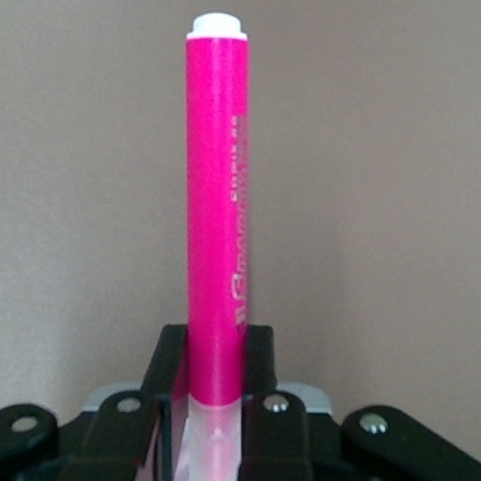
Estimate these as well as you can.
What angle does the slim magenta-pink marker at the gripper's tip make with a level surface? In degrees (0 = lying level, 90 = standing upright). 29 degrees
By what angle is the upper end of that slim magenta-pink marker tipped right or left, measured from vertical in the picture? 1 degree left
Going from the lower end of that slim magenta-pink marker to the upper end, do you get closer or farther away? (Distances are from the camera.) closer
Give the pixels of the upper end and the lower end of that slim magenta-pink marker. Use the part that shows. (214, 14) and (221, 406)
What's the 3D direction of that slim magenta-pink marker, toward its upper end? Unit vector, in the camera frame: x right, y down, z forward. (-0.01, -0.96, -0.26)
